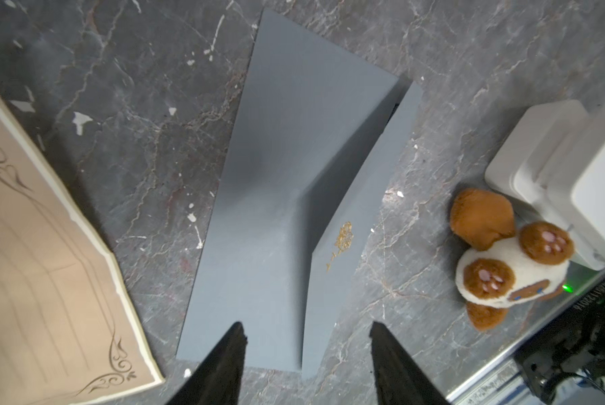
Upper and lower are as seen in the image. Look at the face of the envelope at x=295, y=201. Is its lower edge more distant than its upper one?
Yes
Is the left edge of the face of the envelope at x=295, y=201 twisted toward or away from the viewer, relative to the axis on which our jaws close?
Toward the viewer
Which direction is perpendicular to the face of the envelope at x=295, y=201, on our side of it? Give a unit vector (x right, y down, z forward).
(0.14, 0.26, -0.96)
